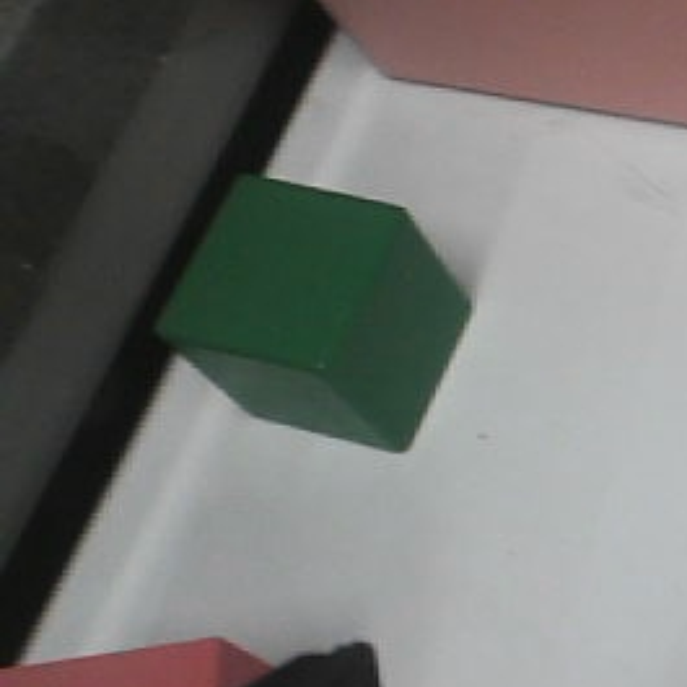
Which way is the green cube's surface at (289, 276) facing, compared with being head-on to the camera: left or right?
left
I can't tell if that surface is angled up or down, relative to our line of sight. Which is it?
up
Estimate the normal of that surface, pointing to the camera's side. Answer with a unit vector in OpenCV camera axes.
x=-0.40, y=-0.43, z=-0.81
